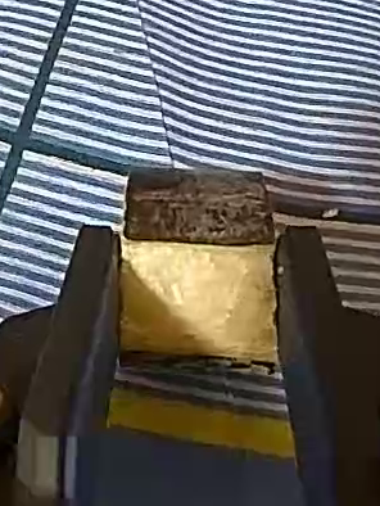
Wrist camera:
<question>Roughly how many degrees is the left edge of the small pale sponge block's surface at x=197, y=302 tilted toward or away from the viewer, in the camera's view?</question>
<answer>Toward by 1 degree</answer>
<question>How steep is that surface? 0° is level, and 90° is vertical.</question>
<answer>39 degrees</answer>
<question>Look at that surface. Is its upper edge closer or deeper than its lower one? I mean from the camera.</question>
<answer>Closer</answer>
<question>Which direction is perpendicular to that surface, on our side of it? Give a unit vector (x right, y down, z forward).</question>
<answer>x=0.00, y=0.24, z=-0.97</answer>
